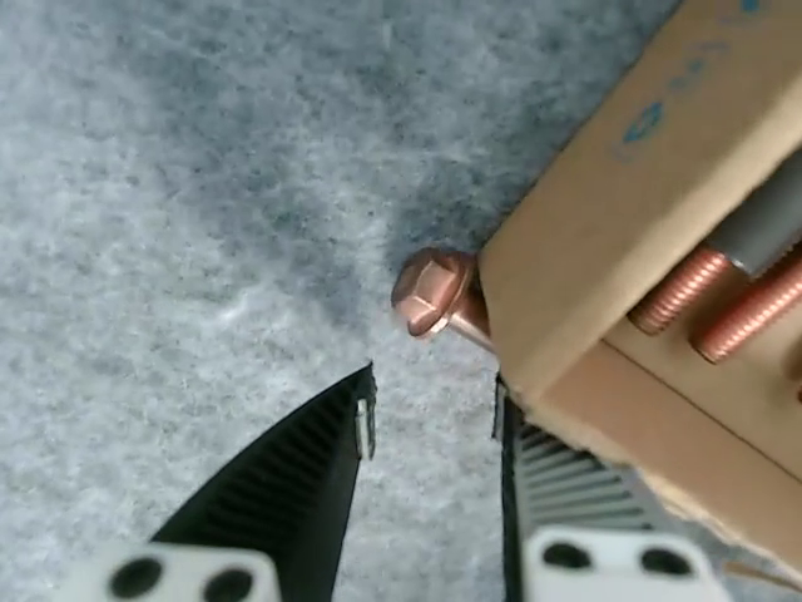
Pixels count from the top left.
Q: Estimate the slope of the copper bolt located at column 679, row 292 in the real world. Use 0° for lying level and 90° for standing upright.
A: 11 degrees.
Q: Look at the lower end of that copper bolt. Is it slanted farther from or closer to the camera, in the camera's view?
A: Farther.
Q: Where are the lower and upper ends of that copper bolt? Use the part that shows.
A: column 641, row 330 and column 719, row 251
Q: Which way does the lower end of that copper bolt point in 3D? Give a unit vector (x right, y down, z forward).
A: x=-0.45, y=0.72, z=0.54
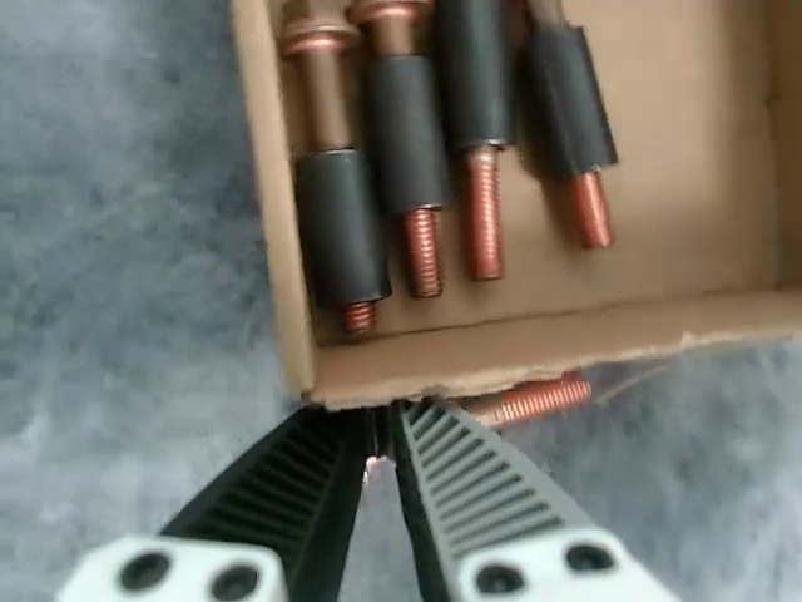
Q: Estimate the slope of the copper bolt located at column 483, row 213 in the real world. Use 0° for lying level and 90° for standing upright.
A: 7 degrees.
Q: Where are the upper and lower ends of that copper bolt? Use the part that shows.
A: column 482, row 145 and column 485, row 280
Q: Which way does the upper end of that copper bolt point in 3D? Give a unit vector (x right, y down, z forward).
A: x=-0.04, y=-0.99, z=-0.13
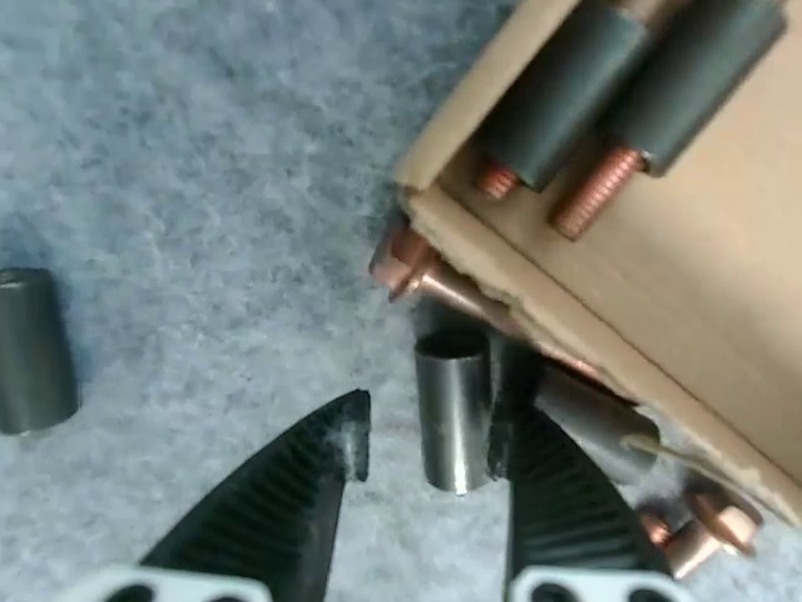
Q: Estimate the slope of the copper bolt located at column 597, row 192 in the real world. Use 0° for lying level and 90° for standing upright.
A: 8 degrees.
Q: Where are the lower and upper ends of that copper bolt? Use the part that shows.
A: column 562, row 234 and column 635, row 148
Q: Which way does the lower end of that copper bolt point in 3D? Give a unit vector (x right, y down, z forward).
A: x=-0.56, y=0.74, z=0.37
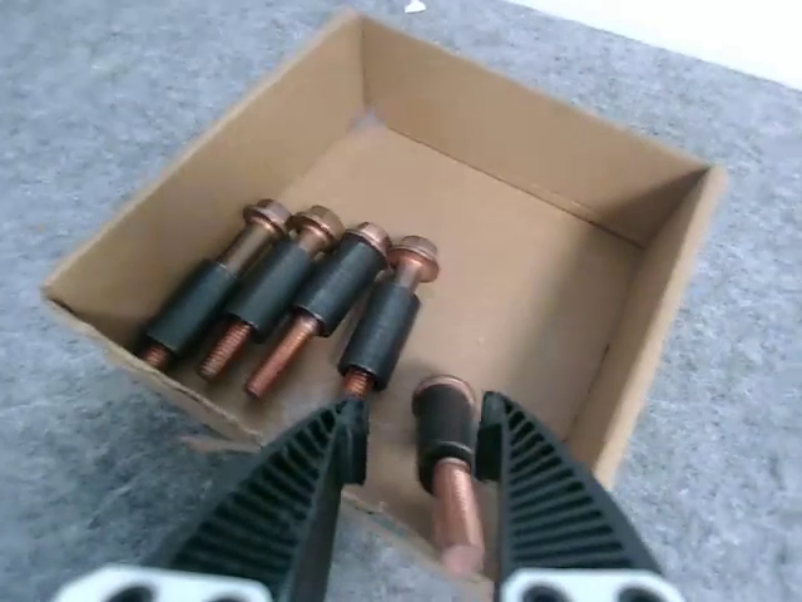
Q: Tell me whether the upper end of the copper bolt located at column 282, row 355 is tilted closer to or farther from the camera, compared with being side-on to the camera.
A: Farther.
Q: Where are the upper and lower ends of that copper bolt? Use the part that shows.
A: column 313, row 317 and column 249, row 395
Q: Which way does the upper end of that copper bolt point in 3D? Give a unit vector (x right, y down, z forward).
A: x=0.56, y=-0.75, z=0.37
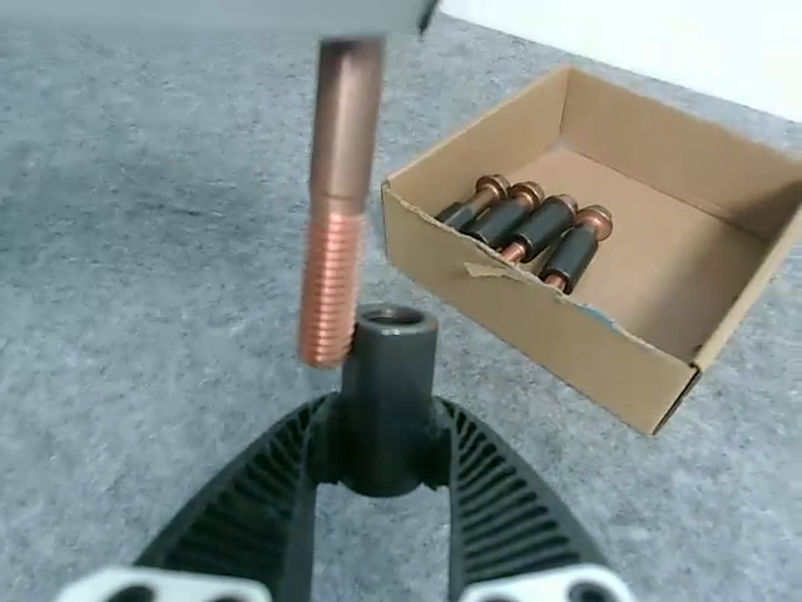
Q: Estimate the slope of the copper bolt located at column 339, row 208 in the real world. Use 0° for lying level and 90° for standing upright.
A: 62 degrees.
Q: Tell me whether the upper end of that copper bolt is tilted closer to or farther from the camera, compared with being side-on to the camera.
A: Closer.
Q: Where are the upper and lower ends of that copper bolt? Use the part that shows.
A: column 358, row 35 and column 321, row 367
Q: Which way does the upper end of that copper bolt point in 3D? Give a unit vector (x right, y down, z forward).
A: x=0.15, y=-0.91, z=-0.38
